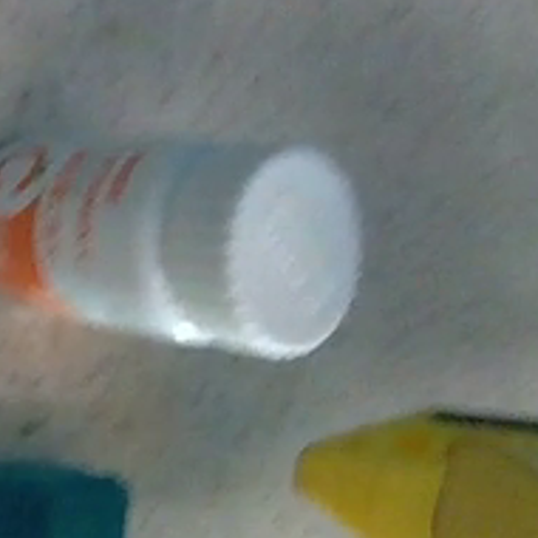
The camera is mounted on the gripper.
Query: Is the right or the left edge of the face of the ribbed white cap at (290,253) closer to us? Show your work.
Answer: Normal (right, down, forward): x=0.78, y=0.08, z=-0.62
Result: Left
